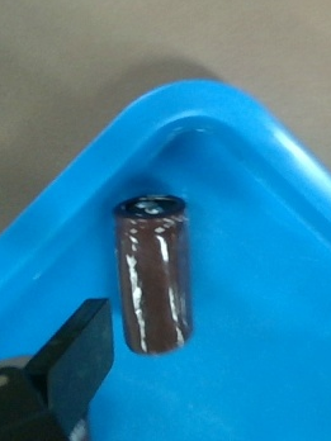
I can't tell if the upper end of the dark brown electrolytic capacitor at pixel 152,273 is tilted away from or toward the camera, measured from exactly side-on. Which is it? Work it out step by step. Ends: upper 143,197; lower 162,353
Axis, lower to upper (right, down, forward): [-0.12, -0.94, -0.31]
Result: toward
